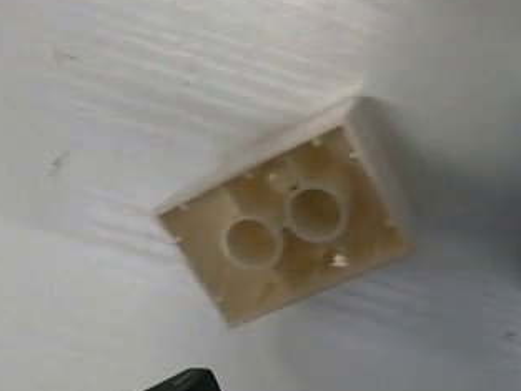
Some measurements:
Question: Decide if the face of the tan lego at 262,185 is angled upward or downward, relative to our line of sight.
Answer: Down.

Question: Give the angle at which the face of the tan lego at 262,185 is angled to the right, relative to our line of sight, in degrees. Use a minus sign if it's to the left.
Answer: -14

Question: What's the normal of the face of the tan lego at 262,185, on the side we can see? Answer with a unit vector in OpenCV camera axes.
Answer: x=-0.23, y=0.31, z=-0.92

